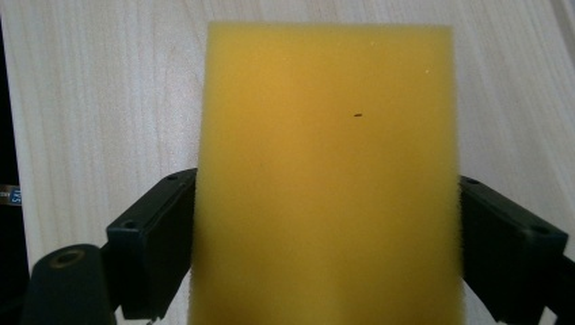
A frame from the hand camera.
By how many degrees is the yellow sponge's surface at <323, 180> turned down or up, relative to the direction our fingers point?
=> 19 deg up
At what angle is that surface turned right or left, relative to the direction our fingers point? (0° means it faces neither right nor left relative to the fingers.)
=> 0 deg
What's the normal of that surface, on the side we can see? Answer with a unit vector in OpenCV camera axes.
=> (0.01, -0.04, -1.00)
